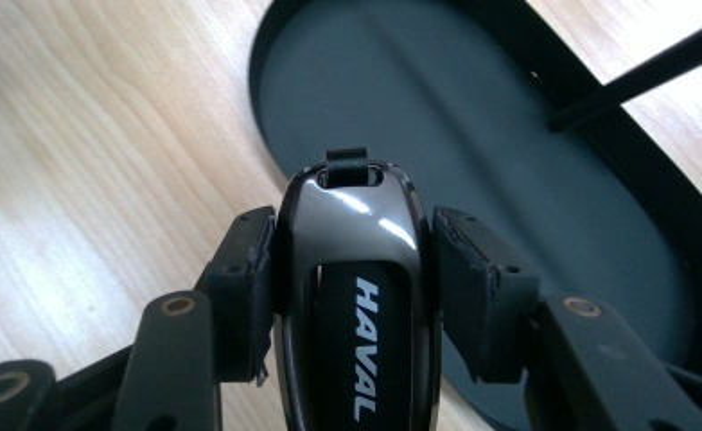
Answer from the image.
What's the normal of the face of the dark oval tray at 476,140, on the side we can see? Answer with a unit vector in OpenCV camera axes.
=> x=0.07, y=-0.10, z=-0.99
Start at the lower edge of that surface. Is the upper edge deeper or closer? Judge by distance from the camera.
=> Deeper.
